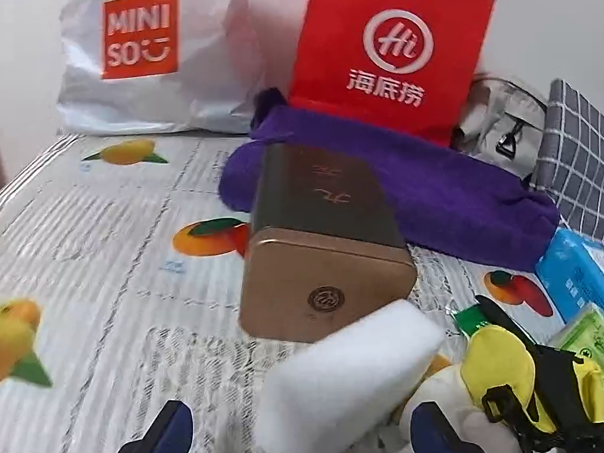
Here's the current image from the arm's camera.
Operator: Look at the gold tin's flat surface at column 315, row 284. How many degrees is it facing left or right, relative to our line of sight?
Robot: 5 degrees right
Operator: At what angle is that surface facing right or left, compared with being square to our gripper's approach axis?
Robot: 3 degrees right
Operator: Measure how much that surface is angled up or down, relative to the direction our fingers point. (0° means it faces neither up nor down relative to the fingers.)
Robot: 29 degrees down
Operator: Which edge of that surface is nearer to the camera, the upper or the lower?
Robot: The upper edge
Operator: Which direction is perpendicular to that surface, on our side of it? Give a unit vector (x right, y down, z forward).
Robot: (0.05, 0.52, -0.86)
